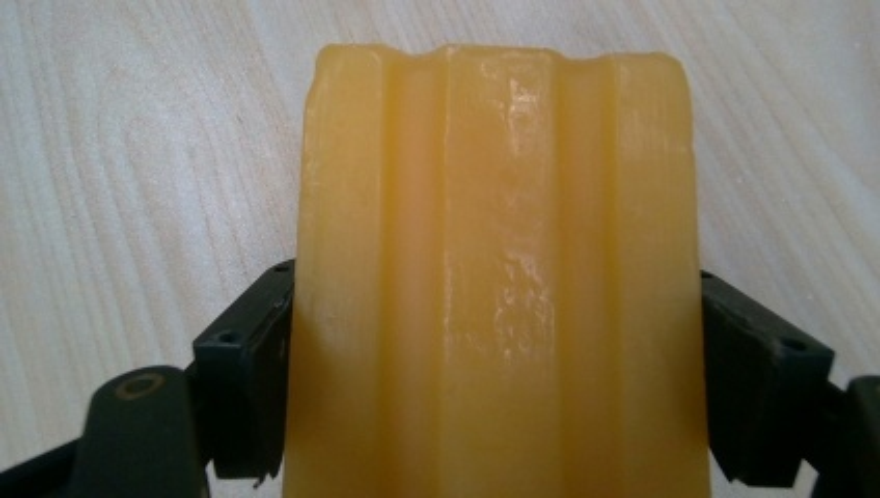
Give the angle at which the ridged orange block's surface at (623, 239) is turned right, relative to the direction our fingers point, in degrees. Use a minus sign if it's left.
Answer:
-1
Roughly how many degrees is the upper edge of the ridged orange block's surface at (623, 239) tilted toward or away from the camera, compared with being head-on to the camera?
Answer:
5 degrees away from the camera.
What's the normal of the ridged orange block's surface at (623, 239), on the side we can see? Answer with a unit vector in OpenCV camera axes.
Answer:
(-0.02, -0.06, -1.00)
